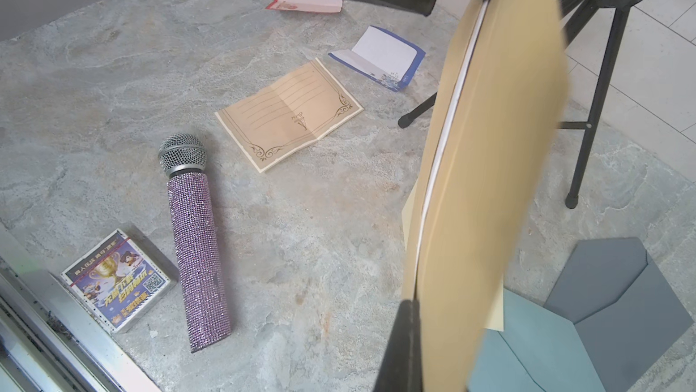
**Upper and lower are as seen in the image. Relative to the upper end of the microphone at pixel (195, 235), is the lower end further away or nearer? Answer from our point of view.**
nearer

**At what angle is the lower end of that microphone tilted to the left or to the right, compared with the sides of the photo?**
8 degrees to the right

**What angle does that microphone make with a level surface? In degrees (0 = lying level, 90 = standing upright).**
3 degrees

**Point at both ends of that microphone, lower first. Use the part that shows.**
(211, 344) and (181, 133)

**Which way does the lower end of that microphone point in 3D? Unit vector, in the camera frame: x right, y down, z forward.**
(0.32, 0.91, -0.25)

